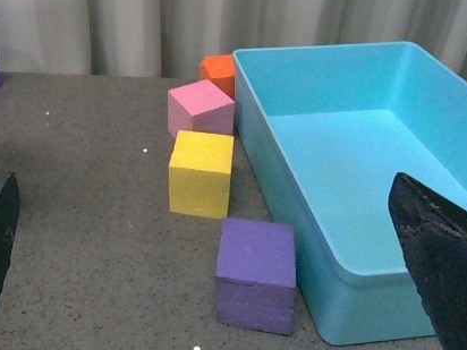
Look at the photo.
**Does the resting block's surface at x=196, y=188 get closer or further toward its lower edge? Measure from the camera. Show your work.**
Normal (right, down, forward): (-0.08, 0.67, -0.74)
Result: further

